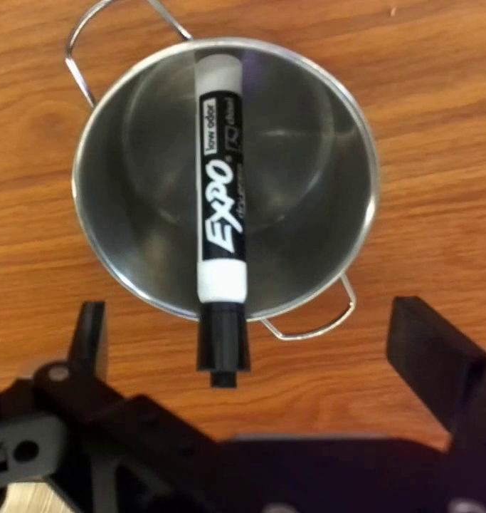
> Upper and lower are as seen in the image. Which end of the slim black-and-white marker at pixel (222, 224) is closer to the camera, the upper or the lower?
The lower end.
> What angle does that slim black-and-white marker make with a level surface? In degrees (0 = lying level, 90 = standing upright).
39 deg.
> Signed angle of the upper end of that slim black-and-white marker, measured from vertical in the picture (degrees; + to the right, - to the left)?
-1
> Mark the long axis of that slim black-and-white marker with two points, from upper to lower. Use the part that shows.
(220, 54) and (223, 387)
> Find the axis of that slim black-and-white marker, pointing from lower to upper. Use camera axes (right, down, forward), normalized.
x=-0.02, y=-0.98, z=0.19
